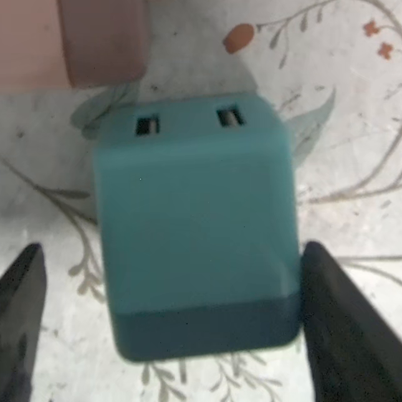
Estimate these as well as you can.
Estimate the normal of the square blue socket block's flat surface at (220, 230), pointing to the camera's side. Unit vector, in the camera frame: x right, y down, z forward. (0.10, 0.41, -0.91)
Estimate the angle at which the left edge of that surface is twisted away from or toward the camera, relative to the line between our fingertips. toward the camera by 2 deg
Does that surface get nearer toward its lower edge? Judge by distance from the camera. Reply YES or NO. NO
